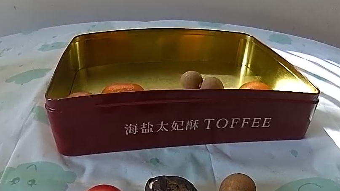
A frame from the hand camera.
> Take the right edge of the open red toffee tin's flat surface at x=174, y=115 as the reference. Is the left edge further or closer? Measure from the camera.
Closer
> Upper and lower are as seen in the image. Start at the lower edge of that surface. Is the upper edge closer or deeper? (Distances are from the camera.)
Closer
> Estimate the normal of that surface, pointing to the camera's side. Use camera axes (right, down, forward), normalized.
[0.17, 0.45, -0.87]
